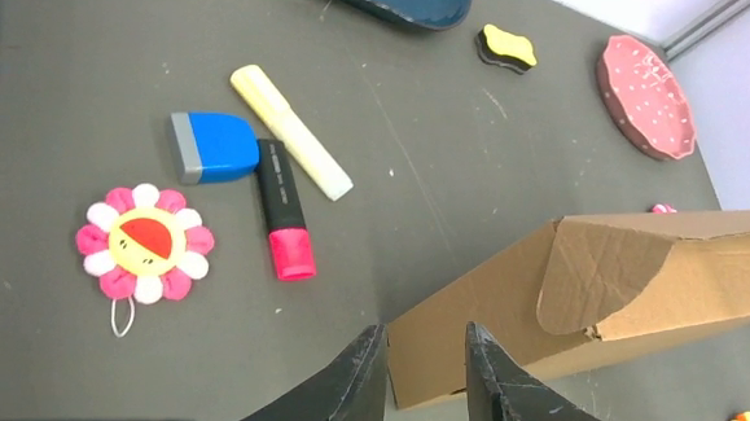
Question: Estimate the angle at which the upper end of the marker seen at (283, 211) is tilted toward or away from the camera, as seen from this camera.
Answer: away by 24°

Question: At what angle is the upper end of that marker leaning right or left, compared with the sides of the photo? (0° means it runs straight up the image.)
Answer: left by 11°

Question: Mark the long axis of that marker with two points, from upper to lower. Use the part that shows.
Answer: (269, 139) and (297, 280)

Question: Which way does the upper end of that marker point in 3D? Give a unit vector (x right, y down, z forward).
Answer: [-0.22, -0.90, 0.37]

